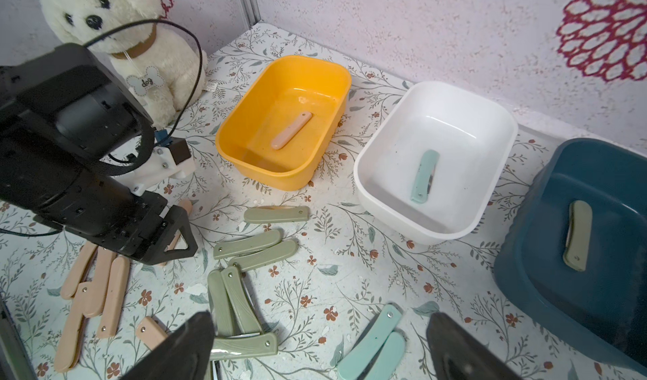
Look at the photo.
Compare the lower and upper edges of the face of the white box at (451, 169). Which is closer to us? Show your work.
Normal (right, down, forward): [-0.05, -0.49, -0.87]
Result: lower
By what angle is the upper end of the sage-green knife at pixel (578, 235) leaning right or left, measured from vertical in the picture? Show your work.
Ends: upper (581, 200); lower (574, 270)
Result: 6° right
